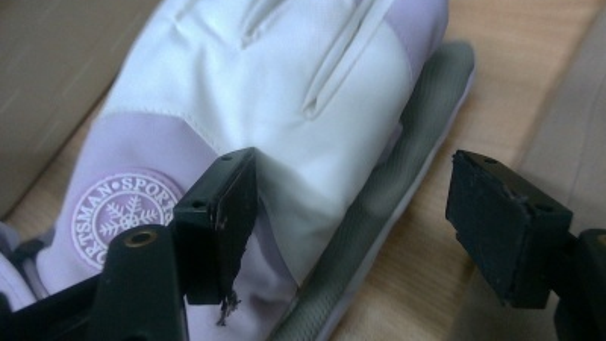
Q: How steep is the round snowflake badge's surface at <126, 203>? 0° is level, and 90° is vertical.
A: 23 degrees
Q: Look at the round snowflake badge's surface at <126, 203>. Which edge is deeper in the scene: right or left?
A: left
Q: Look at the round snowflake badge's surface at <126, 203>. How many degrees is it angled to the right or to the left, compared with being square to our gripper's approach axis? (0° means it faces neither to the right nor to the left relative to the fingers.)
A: 3 degrees left
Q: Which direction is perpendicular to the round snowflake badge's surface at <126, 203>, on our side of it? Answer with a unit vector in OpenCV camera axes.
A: [-0.09, -0.02, -1.00]
